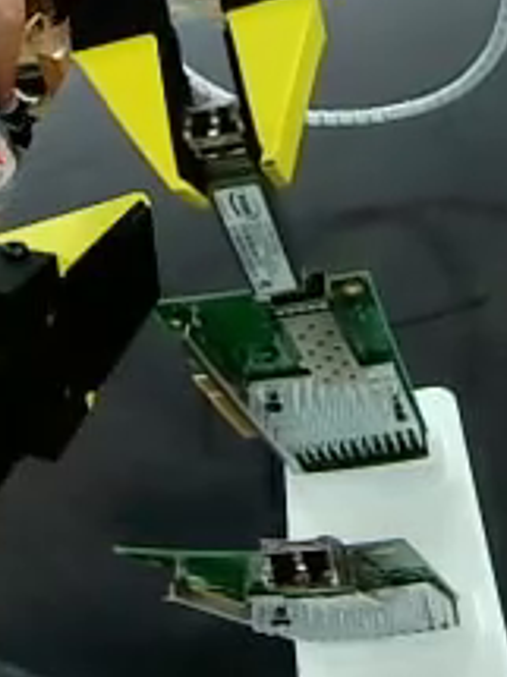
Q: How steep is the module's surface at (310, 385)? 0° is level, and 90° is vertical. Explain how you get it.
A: Normal (right, down, forward): [0.00, 0.83, -0.55]
Up: [-0.31, -0.51, -0.80]
Result: 89°
